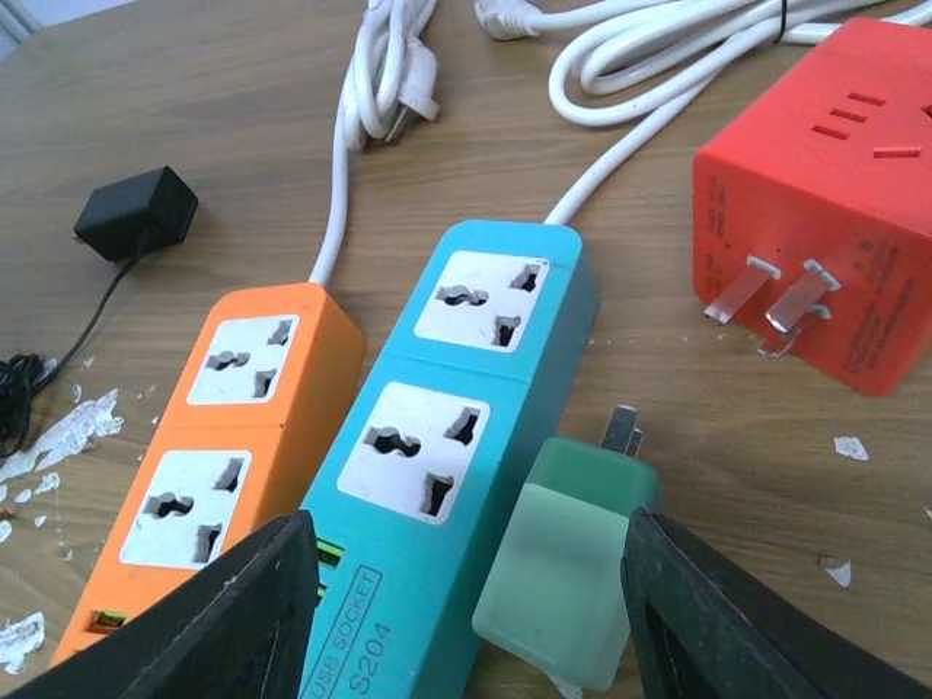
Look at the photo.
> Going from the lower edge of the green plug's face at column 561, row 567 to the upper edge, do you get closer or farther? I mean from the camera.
farther
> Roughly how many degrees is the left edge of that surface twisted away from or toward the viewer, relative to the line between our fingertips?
19 degrees away
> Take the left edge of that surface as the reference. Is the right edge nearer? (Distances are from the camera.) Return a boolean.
true
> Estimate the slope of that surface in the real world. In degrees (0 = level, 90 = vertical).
2 degrees
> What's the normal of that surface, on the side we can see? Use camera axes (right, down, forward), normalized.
(-0.34, -0.51, -0.79)
